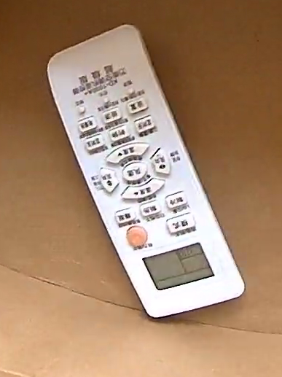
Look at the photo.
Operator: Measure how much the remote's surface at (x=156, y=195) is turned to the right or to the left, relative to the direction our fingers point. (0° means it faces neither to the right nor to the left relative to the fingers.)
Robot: 15 degrees to the left
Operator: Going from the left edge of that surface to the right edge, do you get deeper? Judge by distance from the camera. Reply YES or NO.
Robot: NO
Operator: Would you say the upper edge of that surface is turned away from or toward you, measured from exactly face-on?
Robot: toward me
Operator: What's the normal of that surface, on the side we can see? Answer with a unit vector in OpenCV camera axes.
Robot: (-0.26, 0.28, -0.92)
